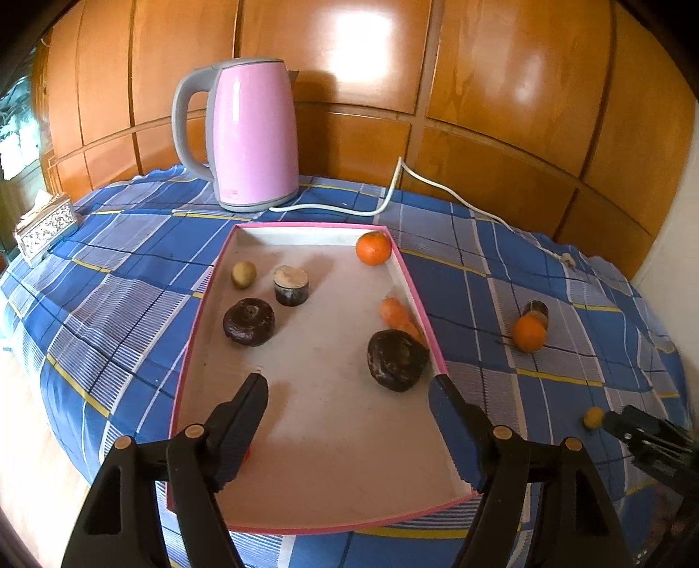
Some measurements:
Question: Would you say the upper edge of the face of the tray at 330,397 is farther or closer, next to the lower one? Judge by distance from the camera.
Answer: Farther

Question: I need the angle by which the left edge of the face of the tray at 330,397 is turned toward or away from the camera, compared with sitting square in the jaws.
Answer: Toward by 5 degrees

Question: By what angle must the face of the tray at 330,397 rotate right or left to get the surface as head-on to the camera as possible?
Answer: Turn it left by 3 degrees

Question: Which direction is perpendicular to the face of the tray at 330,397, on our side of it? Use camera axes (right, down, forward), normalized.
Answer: x=0.11, y=-0.74, z=-0.66

